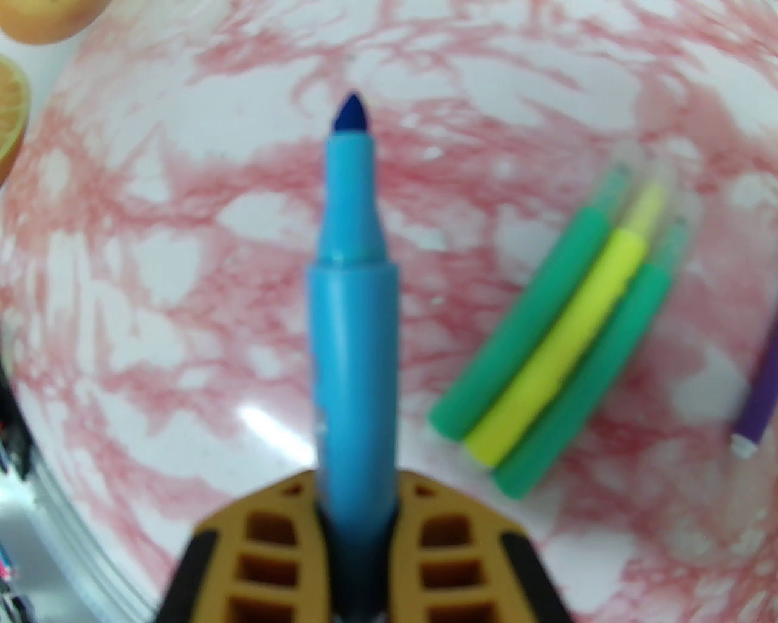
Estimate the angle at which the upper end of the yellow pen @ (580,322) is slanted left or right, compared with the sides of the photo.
right by 34°
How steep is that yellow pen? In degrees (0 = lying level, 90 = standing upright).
3°
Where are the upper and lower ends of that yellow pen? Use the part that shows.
(662,177) and (474,457)
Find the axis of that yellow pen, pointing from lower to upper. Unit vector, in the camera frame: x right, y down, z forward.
(0.62, -0.78, -0.05)
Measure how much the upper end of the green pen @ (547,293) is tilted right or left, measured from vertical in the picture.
right by 34°
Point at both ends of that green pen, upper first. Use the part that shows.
(634,146) and (439,432)
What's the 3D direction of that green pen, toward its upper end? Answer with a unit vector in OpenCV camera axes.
(0.62, -0.78, -0.02)
